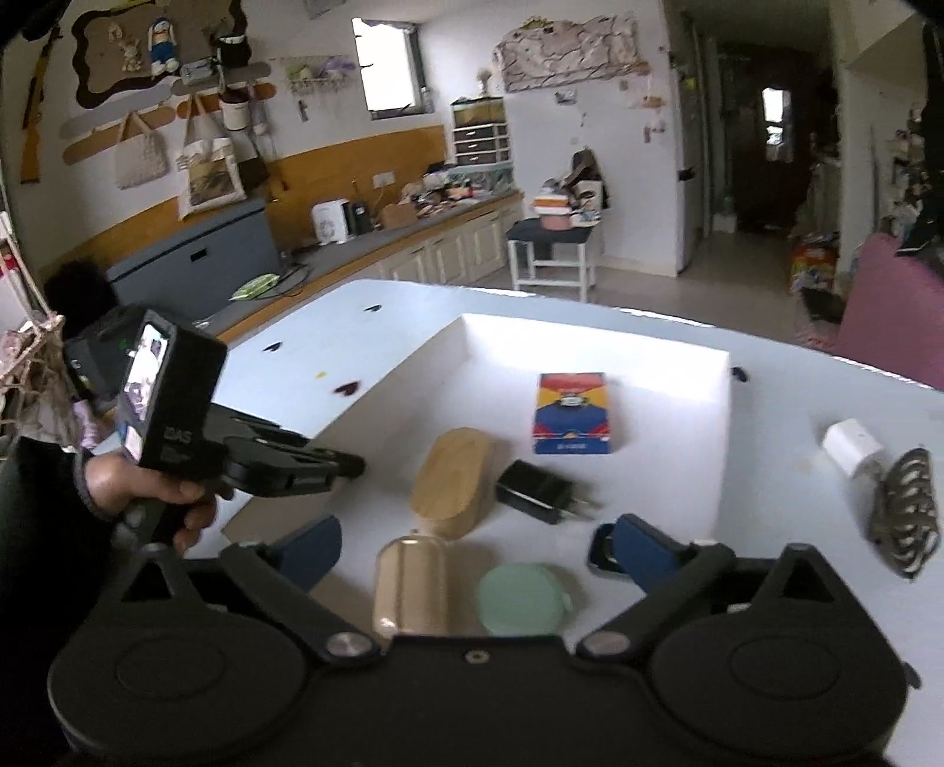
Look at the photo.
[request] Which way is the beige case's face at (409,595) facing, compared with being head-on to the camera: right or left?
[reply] left
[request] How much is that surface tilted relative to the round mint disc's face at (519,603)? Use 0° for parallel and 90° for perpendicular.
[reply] 2 degrees
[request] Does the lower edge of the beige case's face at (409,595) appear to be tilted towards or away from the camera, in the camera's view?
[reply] towards
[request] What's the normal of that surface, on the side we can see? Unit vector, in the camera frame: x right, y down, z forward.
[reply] [-0.12, -0.81, -0.57]
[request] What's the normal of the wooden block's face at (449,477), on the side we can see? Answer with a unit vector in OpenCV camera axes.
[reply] [-0.15, -0.83, -0.54]
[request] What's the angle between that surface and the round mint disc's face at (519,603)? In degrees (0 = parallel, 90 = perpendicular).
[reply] 3 degrees
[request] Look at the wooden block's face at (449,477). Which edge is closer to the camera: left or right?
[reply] right
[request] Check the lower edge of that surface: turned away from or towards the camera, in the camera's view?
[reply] towards
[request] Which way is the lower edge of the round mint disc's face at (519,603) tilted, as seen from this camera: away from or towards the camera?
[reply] towards
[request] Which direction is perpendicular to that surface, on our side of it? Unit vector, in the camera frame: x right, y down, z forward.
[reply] [-0.09, -0.83, -0.55]
